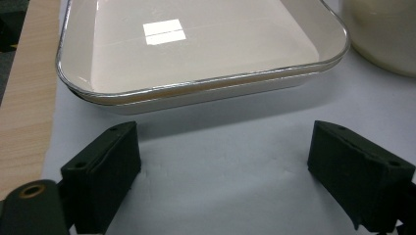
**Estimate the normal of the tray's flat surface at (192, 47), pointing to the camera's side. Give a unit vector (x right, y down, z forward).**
[0.04, -0.52, -0.85]

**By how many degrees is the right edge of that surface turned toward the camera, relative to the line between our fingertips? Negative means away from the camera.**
-2

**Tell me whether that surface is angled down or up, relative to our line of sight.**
Up

